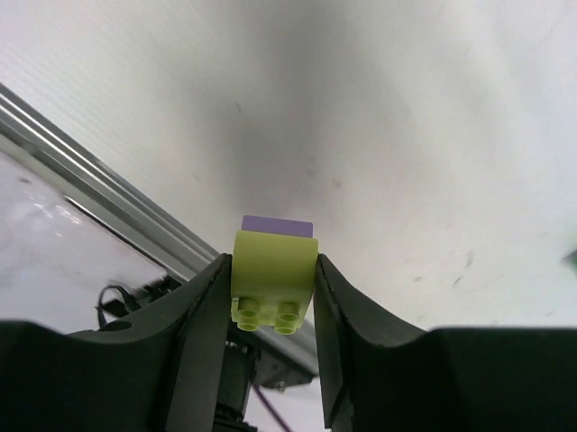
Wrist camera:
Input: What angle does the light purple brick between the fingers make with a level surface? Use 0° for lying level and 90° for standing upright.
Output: 4 degrees
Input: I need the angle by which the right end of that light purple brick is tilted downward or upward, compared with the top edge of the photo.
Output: 6 degrees down
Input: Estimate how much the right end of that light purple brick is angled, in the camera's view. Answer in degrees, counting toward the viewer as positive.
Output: 0
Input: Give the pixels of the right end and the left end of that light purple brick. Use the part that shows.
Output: (313, 230) and (242, 222)
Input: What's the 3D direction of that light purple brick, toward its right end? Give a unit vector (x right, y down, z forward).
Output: [0.99, 0.11, 0.02]
